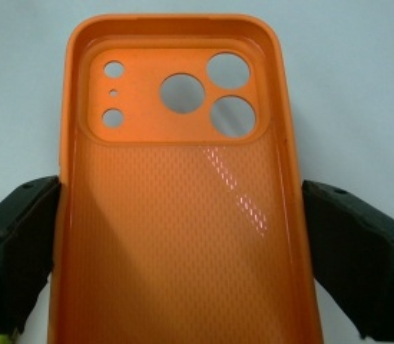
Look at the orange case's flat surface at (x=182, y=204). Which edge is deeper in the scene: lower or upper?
Upper.
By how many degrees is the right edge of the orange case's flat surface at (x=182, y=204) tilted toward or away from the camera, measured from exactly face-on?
7 degrees away.
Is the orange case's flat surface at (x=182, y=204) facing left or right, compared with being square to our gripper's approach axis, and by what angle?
0 degrees.
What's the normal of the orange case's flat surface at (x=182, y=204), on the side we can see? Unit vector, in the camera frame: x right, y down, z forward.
(0.17, -0.27, -0.95)
